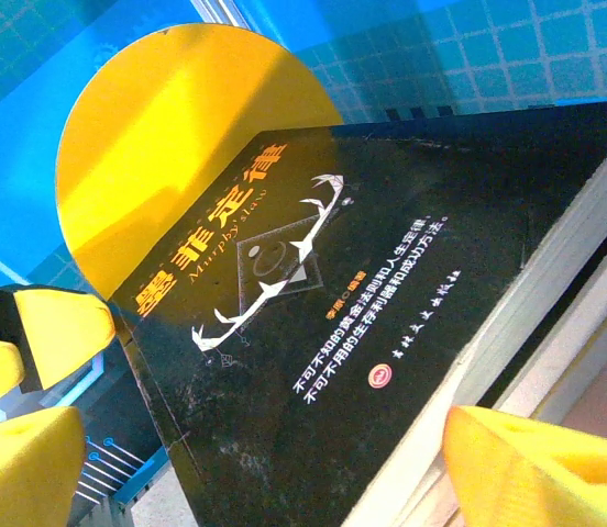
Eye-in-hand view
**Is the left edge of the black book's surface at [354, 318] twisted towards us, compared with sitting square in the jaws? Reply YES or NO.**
NO

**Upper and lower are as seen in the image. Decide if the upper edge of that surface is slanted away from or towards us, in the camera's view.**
away from us

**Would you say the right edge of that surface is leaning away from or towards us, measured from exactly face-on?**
towards us

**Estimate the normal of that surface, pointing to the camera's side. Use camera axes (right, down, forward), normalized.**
(-0.59, -0.59, -0.55)

